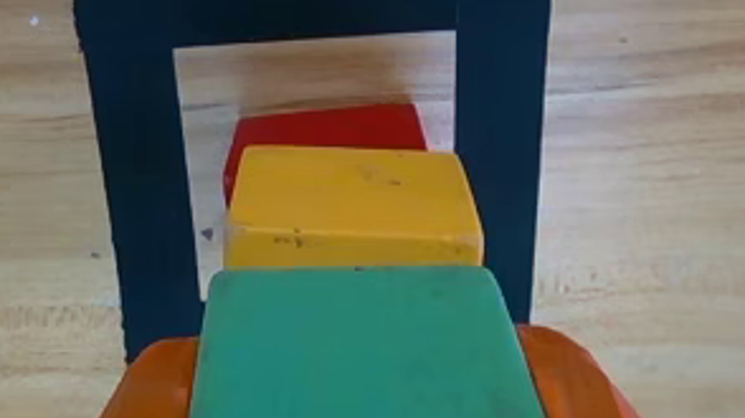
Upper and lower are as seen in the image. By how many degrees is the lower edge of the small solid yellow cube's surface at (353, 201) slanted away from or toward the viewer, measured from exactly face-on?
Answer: 63 degrees toward the viewer
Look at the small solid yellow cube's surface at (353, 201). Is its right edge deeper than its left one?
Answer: yes
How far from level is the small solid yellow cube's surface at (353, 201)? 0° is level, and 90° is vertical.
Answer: 83 degrees
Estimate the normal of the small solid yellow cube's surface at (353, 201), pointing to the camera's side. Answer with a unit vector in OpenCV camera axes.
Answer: [0.12, -0.88, -0.46]
